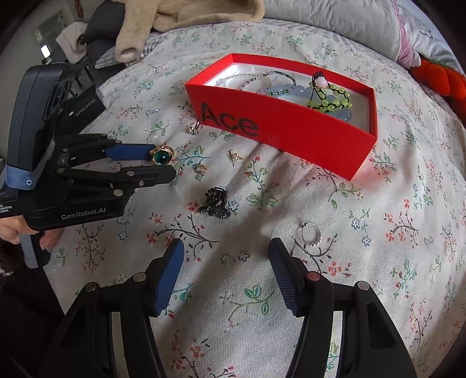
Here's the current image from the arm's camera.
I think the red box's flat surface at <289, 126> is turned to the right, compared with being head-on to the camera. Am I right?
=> no
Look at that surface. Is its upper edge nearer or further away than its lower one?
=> nearer
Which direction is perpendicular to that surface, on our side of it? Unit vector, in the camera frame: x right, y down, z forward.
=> [-0.53, 0.78, -0.34]
